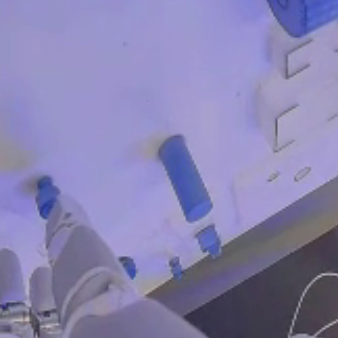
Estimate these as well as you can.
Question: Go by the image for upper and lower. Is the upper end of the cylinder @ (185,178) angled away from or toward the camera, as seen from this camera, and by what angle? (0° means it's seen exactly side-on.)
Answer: away by 30 degrees

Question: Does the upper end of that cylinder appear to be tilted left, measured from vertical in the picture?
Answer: yep

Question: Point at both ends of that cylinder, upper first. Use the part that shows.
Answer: (167,139) and (203,217)

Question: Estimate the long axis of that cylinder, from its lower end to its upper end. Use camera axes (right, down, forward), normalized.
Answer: (-0.41, -0.74, 0.53)

